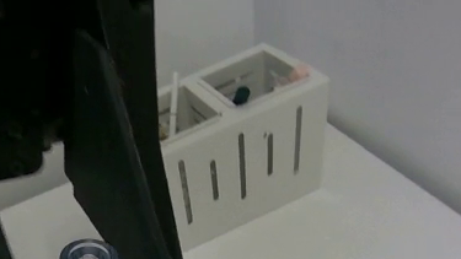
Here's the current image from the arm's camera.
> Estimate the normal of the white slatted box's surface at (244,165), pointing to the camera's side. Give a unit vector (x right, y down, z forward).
[0.53, 0.42, -0.74]
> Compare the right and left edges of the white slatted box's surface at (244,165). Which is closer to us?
The left edge
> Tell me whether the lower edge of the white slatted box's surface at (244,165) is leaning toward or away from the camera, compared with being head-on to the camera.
Away from the camera
